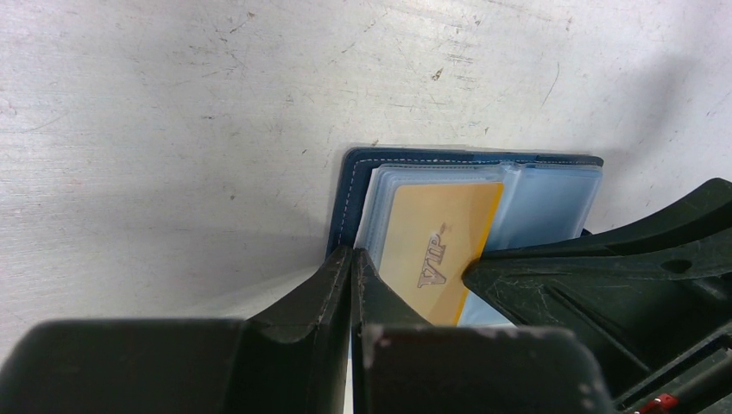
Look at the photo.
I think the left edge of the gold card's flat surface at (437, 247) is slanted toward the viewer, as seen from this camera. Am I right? Yes.
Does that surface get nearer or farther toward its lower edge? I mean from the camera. Farther.
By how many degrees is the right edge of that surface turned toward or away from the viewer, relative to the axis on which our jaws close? 26° away.
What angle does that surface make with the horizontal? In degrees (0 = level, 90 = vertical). 4°.
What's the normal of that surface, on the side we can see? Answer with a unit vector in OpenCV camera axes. x=0.43, y=0.42, z=-0.80
